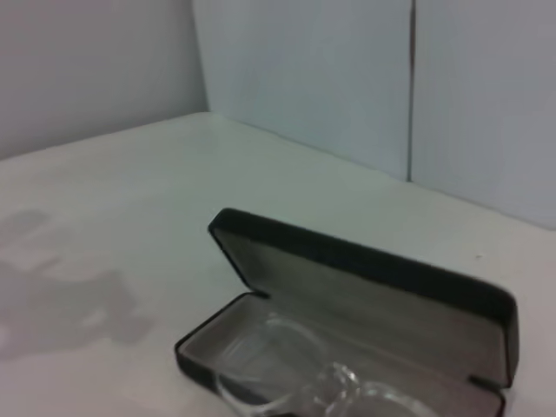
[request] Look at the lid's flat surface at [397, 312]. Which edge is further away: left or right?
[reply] the left edge
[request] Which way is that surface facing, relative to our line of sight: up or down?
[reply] down
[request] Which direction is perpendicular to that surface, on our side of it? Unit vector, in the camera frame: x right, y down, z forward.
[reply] x=-0.51, y=0.74, z=-0.43
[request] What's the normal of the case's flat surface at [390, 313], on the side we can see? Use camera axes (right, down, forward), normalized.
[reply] x=-0.52, y=0.73, z=-0.45
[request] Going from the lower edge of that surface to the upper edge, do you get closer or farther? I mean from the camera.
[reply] closer
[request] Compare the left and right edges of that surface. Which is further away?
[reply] the left edge
